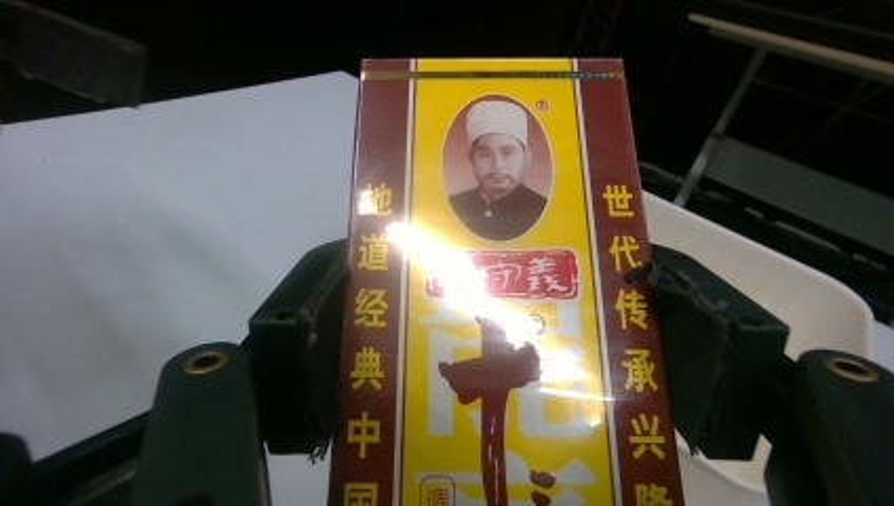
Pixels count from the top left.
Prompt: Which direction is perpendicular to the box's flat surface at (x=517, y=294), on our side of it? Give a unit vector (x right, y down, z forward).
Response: (-0.01, -0.29, -0.96)

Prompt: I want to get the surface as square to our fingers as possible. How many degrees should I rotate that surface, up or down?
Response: Turn it 35° down

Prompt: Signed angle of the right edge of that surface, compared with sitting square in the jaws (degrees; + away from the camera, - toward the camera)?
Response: -1

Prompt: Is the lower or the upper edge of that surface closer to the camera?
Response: Lower

